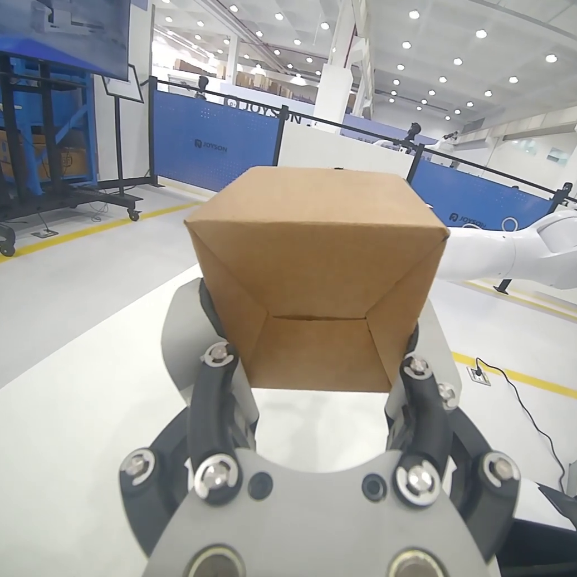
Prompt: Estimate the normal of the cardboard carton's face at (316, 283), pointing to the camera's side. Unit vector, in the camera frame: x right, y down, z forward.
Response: [-0.14, 0.58, -0.80]

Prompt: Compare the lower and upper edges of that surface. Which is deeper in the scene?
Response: the lower edge

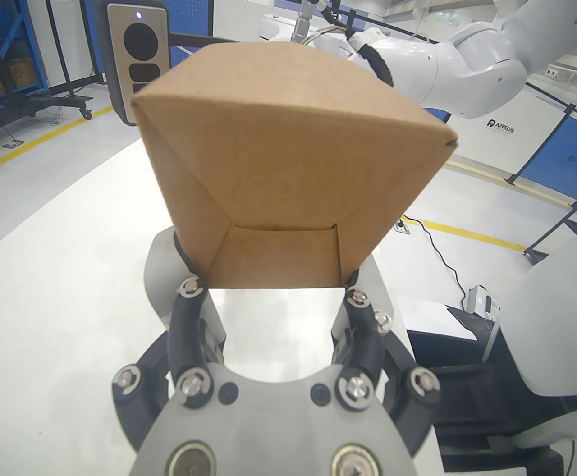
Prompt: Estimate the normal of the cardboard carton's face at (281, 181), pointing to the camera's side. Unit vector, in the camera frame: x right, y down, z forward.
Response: [0.05, 0.75, -0.66]

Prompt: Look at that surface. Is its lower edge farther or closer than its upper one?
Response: farther

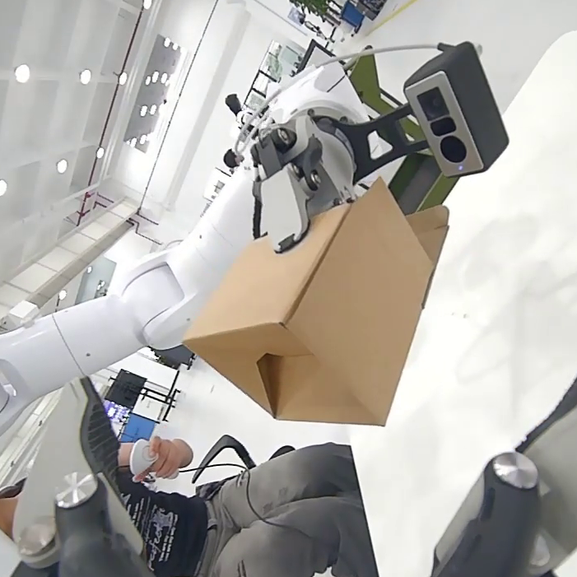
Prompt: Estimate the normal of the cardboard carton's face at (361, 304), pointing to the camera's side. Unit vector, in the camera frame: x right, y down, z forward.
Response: [0.63, -0.21, -0.75]

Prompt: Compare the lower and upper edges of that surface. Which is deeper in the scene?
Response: the upper edge

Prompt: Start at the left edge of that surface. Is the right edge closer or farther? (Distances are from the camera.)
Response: farther

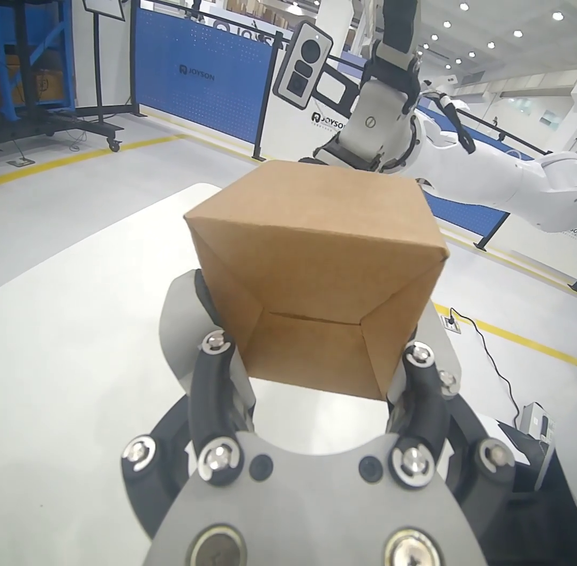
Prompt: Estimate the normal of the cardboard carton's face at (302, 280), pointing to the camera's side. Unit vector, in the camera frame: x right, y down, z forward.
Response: [-0.21, 0.66, -0.72]

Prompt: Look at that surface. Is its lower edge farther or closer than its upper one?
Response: farther

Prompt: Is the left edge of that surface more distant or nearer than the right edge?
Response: more distant

